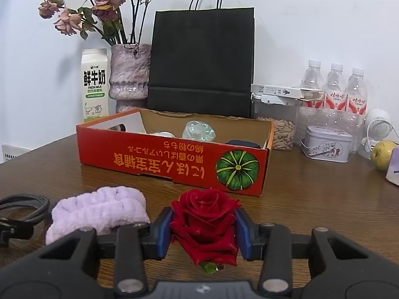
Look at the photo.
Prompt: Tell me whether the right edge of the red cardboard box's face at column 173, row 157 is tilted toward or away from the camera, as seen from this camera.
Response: Toward.

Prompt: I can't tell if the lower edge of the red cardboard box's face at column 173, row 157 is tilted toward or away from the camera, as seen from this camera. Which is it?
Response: Away.

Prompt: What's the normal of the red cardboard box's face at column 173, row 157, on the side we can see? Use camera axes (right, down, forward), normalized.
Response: (-0.30, 0.32, -0.90)

